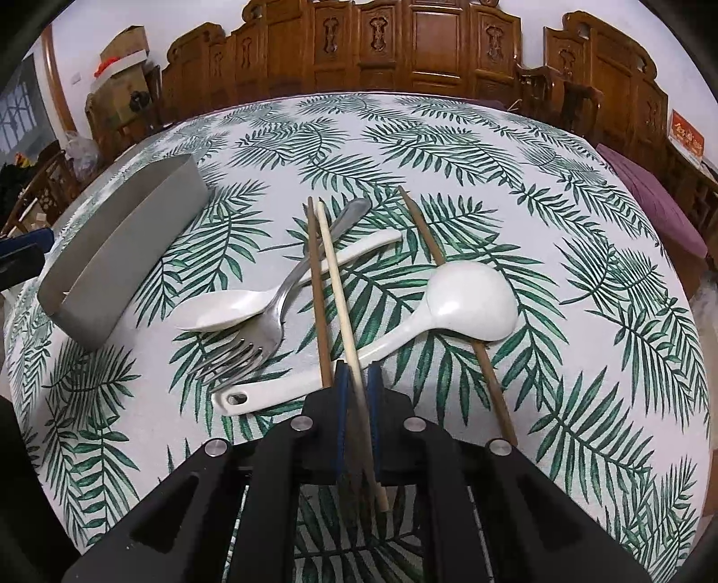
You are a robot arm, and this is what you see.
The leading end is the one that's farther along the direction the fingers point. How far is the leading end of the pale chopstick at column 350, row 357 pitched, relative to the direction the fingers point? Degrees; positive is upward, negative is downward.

42

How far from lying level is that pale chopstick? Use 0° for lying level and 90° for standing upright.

3°

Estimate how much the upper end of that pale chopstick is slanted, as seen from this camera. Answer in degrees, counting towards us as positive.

-32

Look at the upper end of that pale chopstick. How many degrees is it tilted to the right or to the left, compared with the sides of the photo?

to the left by 11°

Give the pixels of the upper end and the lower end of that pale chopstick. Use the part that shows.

column 322, row 200 and column 381, row 512

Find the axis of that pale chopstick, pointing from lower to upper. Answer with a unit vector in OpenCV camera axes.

(-0.19, -0.80, 0.57)

